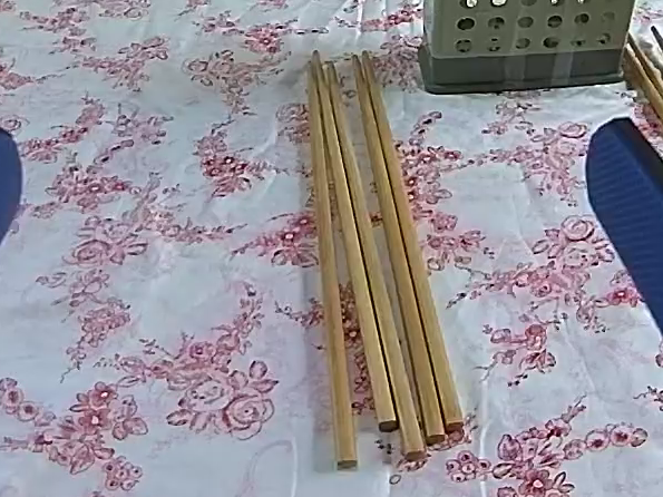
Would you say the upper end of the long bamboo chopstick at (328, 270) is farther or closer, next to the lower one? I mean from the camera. Farther
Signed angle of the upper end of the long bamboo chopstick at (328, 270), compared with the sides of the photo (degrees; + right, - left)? -5
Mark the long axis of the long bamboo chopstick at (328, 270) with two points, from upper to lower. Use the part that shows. (310, 67) and (346, 469)
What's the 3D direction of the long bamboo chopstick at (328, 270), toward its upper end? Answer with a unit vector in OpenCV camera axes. [-0.07, -0.73, 0.68]
